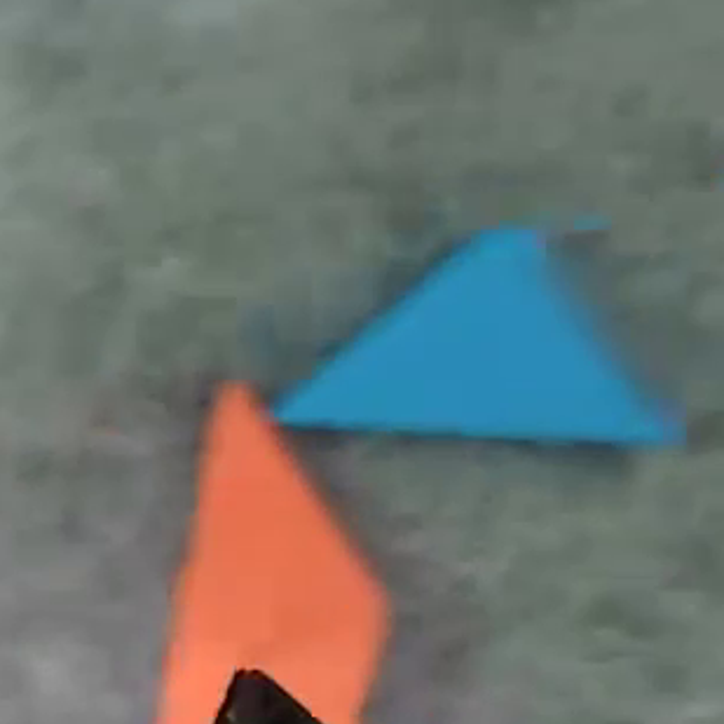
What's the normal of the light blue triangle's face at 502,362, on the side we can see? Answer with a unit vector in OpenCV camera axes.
[0.28, 0.05, -0.96]
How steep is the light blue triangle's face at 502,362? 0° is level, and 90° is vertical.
2 deg
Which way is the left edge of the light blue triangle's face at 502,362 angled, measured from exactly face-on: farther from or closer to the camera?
closer to the camera
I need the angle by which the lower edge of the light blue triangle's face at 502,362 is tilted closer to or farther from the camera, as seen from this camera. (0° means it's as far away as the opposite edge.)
farther from the camera by 4 deg
